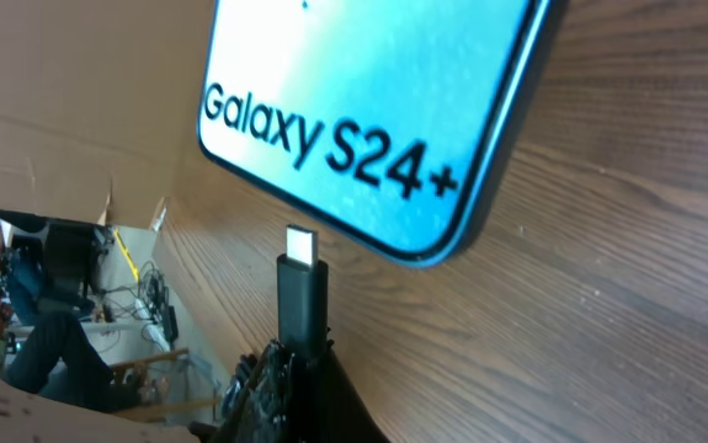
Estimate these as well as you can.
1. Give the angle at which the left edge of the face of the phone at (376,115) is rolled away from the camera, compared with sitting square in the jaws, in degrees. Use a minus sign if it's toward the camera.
43
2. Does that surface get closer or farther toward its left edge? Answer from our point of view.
Farther
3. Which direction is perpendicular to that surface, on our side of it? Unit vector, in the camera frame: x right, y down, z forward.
(-0.61, 0.01, -0.79)
